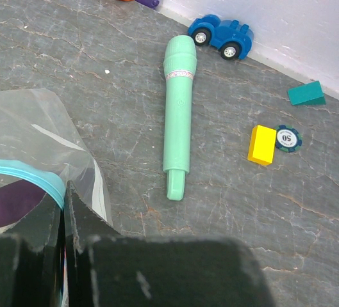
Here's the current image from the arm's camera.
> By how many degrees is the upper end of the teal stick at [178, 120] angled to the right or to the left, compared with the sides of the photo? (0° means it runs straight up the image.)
3 degrees to the right.
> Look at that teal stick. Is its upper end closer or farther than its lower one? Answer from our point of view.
Farther.
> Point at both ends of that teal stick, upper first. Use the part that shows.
[181, 35] and [174, 200]
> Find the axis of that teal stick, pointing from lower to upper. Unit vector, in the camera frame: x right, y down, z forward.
x=0.05, y=-0.95, z=0.29
